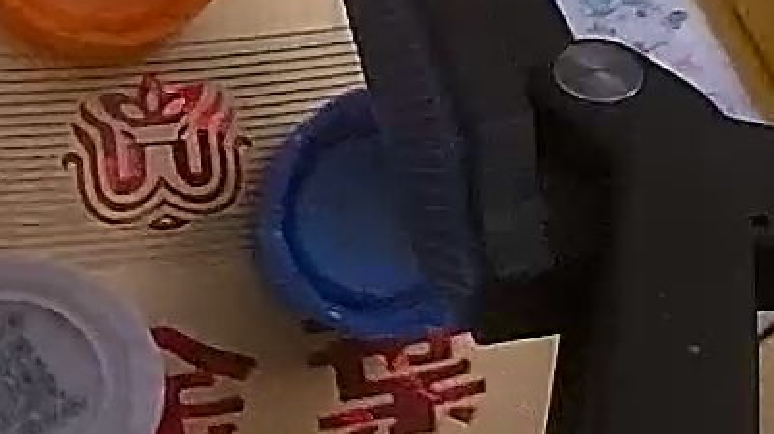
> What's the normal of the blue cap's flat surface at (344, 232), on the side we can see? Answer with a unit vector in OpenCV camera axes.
[0.53, 0.01, -0.85]
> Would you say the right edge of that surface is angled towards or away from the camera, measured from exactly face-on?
away from the camera
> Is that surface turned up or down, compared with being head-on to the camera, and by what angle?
2 deg down
